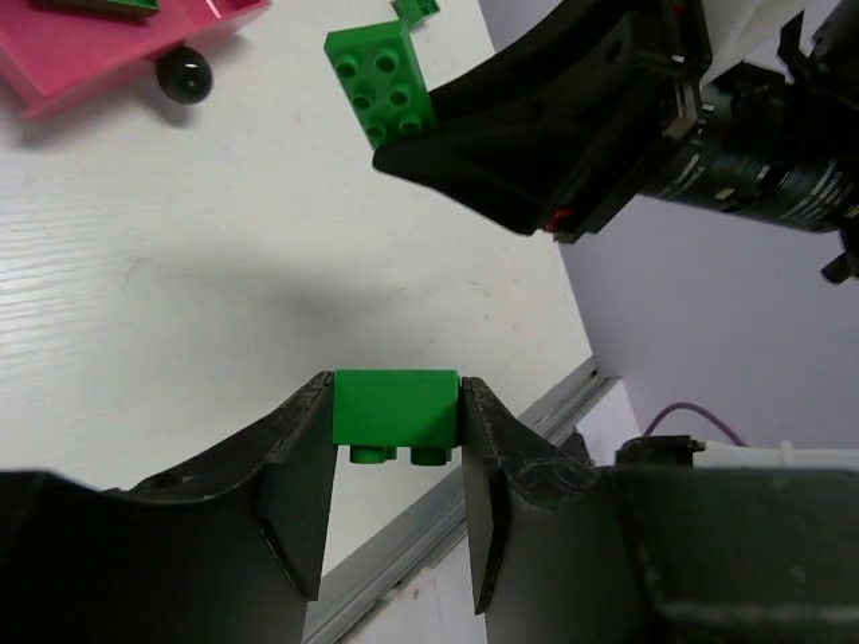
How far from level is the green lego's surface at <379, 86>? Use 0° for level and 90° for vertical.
85°.
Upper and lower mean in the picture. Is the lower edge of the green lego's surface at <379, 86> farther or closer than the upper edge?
Farther.
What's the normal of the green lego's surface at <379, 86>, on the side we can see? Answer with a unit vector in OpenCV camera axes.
x=-0.05, y=0.85, z=-0.53
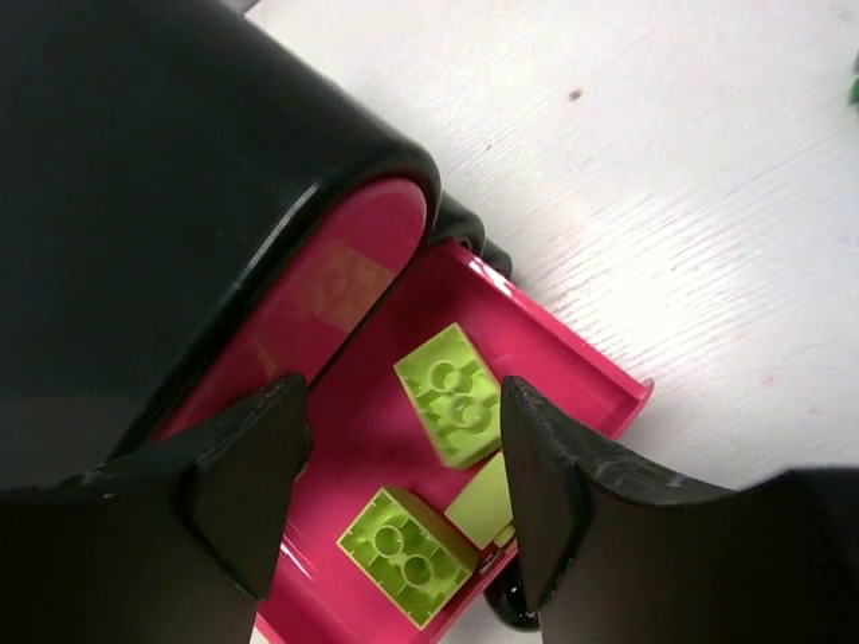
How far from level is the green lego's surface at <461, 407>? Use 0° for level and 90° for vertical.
4°.
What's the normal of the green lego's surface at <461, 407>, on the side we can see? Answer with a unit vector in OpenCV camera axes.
x=-0.33, y=-0.21, z=-0.92
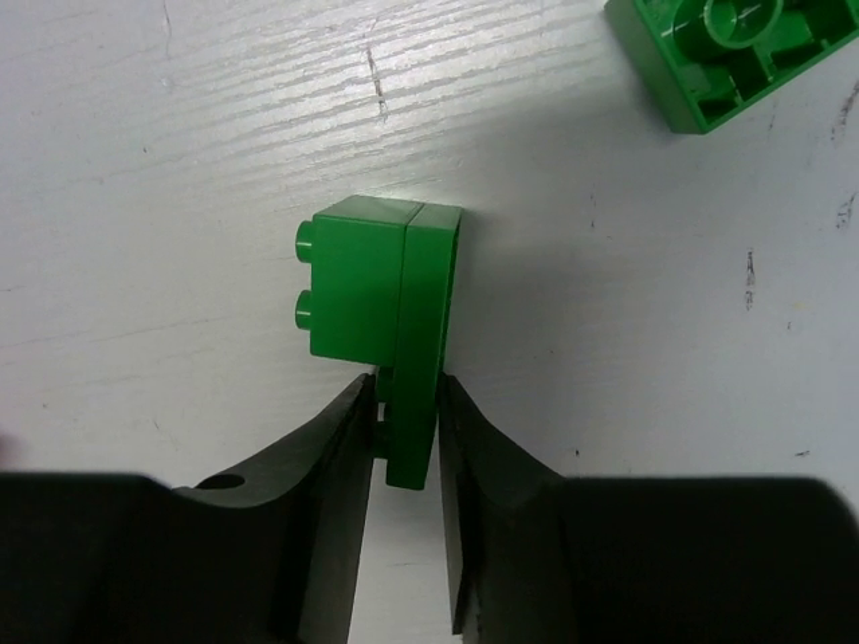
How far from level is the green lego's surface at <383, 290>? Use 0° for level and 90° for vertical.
4°.
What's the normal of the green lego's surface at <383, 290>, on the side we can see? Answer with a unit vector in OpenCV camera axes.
x=-0.06, y=0.39, z=-0.92
